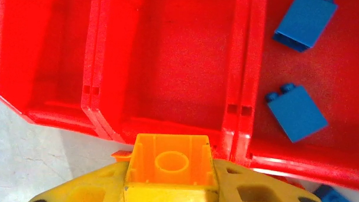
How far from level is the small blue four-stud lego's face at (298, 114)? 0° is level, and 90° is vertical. 3 degrees
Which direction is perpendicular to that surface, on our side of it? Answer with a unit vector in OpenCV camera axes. [-0.22, 0.04, -0.97]
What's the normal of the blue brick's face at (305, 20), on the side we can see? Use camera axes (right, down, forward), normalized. [-0.23, 0.05, -0.97]
